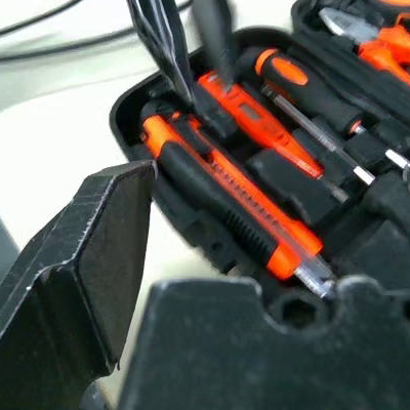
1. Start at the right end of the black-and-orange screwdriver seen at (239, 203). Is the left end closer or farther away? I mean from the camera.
farther away
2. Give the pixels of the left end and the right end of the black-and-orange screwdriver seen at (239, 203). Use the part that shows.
(148, 116) and (331, 293)
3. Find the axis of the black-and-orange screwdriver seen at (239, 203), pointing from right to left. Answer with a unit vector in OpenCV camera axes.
(-0.63, -0.65, 0.43)
